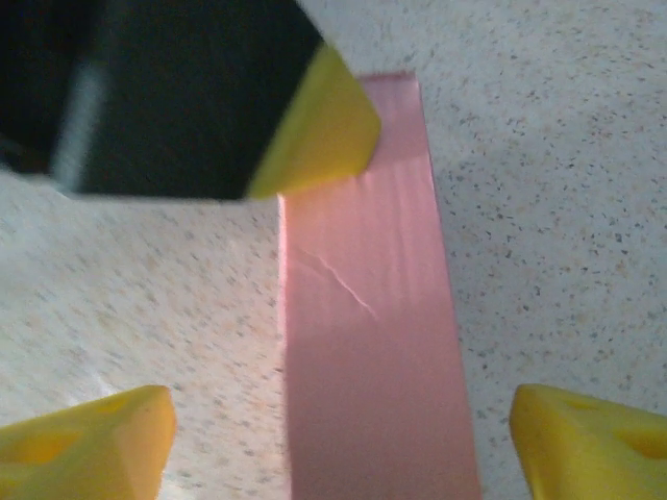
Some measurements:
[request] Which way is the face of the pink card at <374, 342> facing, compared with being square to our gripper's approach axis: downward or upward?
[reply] upward
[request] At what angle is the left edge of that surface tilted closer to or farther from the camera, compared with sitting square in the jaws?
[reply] 4 degrees farther from the camera
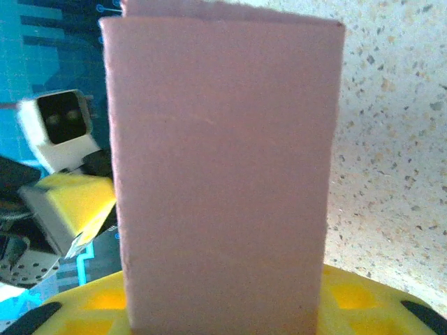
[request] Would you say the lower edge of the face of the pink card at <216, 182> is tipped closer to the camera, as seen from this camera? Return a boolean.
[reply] false
